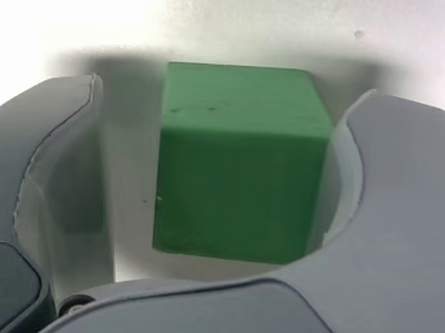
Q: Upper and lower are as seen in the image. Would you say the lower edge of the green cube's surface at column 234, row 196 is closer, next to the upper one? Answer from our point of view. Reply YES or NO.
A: NO
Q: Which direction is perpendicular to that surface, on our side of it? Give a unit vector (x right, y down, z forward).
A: (0.03, 0.39, -0.92)
